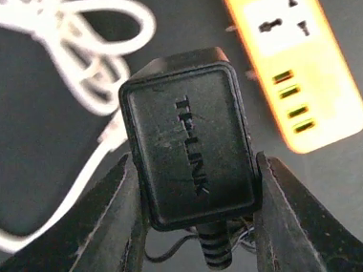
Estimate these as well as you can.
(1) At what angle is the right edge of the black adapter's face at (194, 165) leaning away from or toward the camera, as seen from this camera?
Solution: 2° toward
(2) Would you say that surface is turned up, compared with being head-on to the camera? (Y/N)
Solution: N
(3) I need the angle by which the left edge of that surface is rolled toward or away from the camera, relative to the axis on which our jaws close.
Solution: 0°
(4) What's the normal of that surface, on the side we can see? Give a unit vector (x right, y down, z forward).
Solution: x=-0.07, y=0.19, z=-0.98
